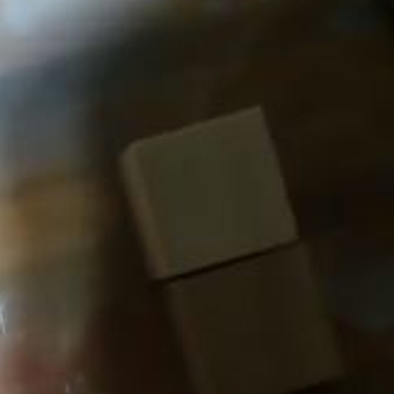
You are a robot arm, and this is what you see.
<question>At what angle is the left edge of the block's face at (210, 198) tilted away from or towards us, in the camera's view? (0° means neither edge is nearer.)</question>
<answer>Towards us by 8 degrees.</answer>
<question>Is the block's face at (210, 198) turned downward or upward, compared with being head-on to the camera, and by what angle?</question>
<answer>Upward by 6 degrees.</answer>
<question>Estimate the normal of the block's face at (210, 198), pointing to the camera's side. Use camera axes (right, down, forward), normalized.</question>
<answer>x=0.12, y=-0.10, z=-0.99</answer>
